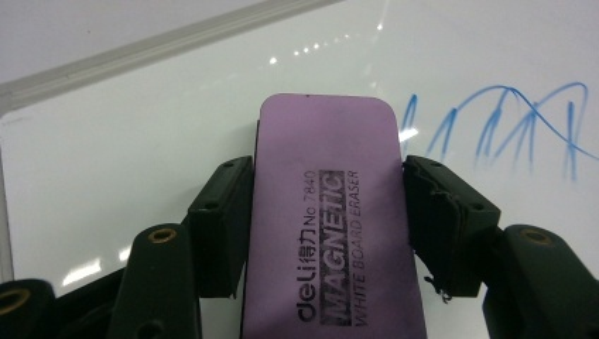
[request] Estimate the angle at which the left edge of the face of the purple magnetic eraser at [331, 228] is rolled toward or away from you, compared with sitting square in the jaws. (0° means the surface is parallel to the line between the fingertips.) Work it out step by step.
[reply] Normal (right, down, forward): (0.05, -0.44, -0.90)
Line between the fingertips: (1.00, 0.00, 0.00)
Result: 3 degrees toward me.
